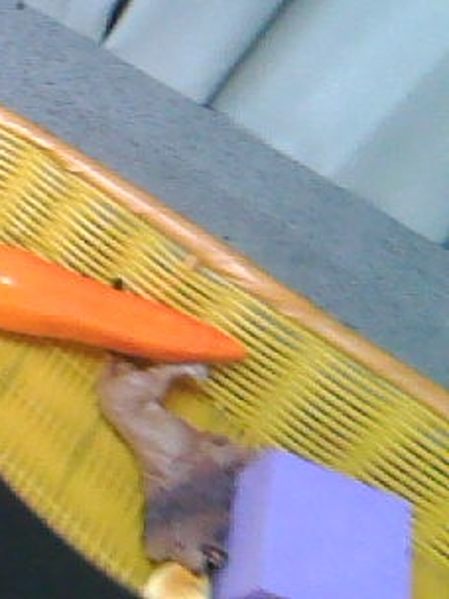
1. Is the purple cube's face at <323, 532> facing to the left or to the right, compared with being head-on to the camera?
Right
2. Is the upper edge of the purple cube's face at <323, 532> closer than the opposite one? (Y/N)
N
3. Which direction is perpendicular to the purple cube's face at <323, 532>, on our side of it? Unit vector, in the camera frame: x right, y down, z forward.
[0.40, -0.45, -0.80]
